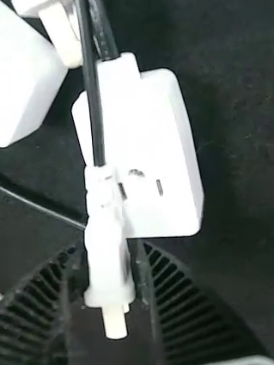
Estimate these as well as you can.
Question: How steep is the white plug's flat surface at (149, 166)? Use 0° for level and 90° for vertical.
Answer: 4°

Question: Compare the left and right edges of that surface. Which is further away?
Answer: the left edge

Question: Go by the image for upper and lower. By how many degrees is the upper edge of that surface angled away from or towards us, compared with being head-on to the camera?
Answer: towards us by 29°

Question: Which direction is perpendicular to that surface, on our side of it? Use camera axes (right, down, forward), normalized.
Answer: (-0.20, 0.51, -0.83)

